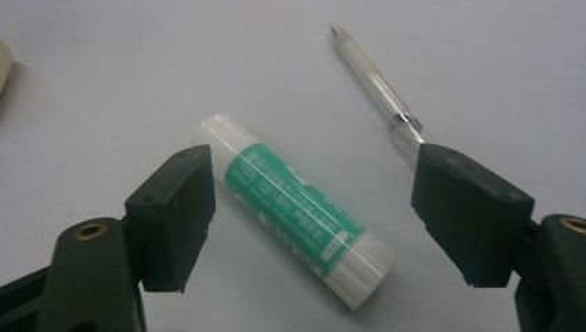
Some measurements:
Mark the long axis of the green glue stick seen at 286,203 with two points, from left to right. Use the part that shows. 202,123 and 375,288
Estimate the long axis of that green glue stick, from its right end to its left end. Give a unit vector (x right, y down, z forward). [-0.70, -0.61, 0.38]
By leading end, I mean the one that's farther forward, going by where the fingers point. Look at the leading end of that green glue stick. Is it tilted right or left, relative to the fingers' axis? left
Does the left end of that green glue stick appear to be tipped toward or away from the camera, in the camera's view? away from the camera
